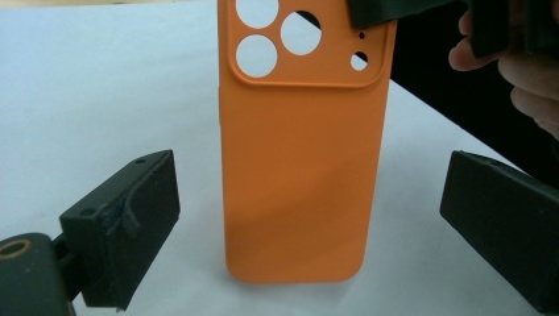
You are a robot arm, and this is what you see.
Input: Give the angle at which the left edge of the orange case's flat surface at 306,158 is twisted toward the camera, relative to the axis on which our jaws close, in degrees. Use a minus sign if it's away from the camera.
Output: 5
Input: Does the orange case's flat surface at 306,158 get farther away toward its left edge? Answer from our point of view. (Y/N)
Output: N
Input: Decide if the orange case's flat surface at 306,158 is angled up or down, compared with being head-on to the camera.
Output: down
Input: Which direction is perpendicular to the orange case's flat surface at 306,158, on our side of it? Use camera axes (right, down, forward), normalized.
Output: x=0.08, y=0.31, z=-0.95
